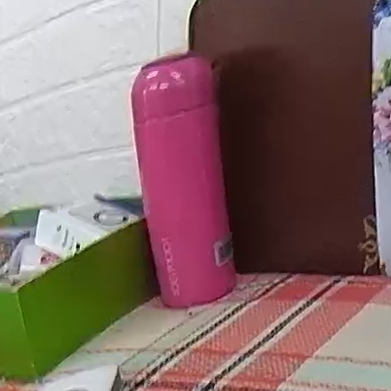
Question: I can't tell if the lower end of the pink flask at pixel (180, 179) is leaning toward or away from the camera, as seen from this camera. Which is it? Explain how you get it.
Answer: Ends: lower (198, 305); upper (172, 53)
Axis, upper to lower (right, down, forward): x=0.17, y=0.96, z=0.20
Result: Away from the camera.

